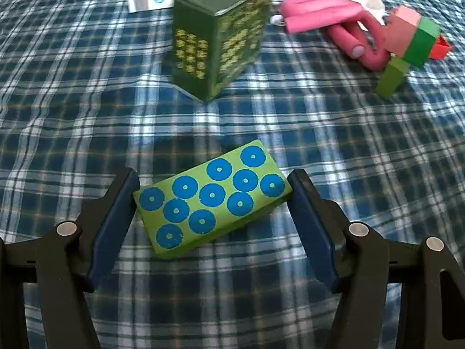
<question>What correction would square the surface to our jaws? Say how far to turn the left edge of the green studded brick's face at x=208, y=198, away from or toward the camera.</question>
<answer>turn it toward the camera by 1 degree</answer>
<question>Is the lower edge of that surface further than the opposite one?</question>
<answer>no</answer>
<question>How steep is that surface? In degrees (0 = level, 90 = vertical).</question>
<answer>4 degrees</answer>
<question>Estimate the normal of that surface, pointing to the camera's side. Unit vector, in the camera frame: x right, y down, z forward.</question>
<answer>[0.06, -0.40, -0.91]</answer>
